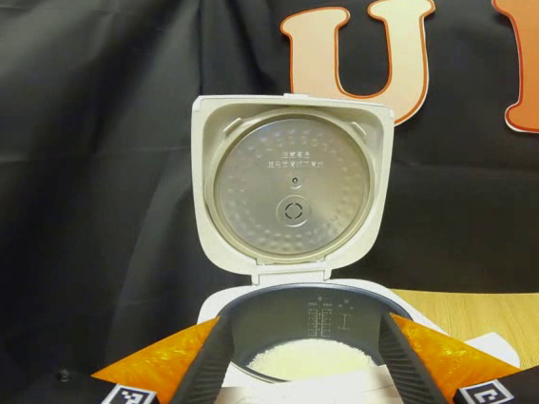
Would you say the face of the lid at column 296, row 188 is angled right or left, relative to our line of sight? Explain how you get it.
Normal (right, down, forward): [0.09, 0.33, -0.94]
Result: right
